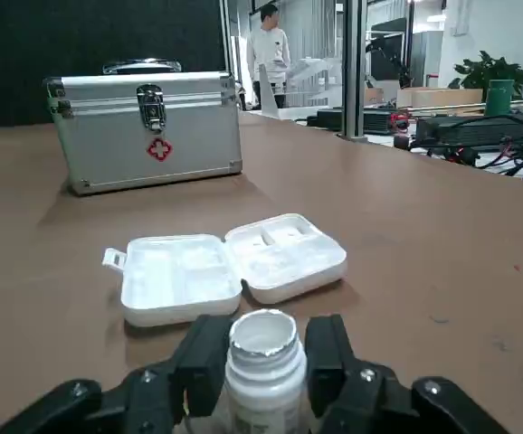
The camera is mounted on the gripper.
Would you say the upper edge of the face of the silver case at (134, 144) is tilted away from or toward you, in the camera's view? toward me
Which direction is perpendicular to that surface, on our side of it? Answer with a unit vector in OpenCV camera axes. x=0.32, y=0.33, z=-0.89
